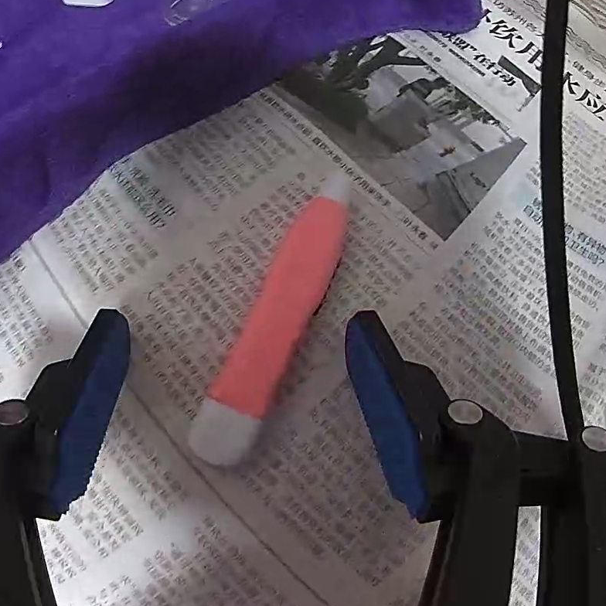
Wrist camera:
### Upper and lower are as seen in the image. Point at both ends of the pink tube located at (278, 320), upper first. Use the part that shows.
(342, 173) and (207, 463)

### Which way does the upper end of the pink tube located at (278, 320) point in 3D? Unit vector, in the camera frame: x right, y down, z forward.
[0.37, -0.86, 0.33]

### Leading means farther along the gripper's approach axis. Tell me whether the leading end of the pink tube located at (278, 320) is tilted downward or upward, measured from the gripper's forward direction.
up

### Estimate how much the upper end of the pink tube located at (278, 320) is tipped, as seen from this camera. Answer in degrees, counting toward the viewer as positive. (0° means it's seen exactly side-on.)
-18

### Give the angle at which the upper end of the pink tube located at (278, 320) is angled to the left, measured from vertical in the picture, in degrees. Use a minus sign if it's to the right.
-25

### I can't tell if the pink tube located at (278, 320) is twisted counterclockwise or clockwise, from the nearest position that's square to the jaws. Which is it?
CW

